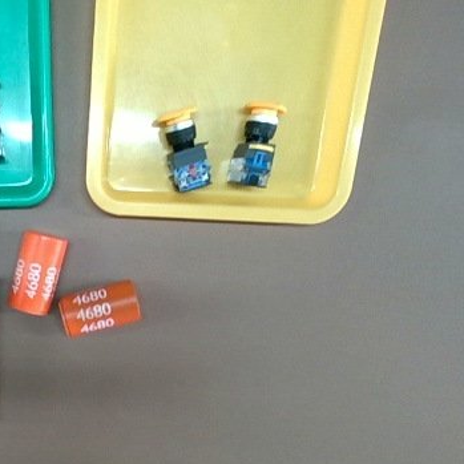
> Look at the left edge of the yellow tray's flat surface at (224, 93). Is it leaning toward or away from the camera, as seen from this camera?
toward
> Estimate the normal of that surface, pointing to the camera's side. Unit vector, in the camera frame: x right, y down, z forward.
[0.31, 0.08, -0.95]
